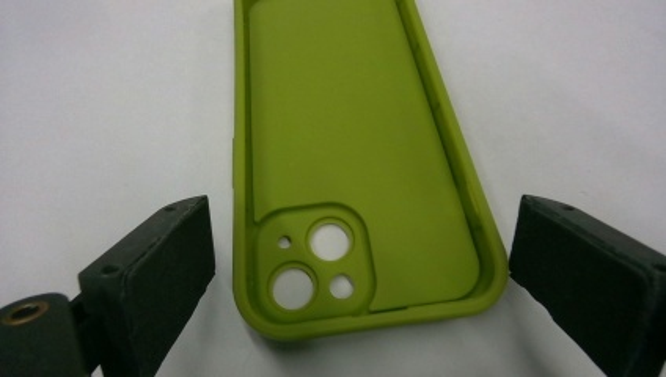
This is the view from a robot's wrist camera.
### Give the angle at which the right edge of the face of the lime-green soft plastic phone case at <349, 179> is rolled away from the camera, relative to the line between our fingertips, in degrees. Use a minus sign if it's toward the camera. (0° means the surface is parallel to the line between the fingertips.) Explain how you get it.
Normal (right, down, forward): x=-0.02, y=-0.43, z=-0.90
Line between the fingertips: x=1.00, y=0.01, z=0.01
Result: -2

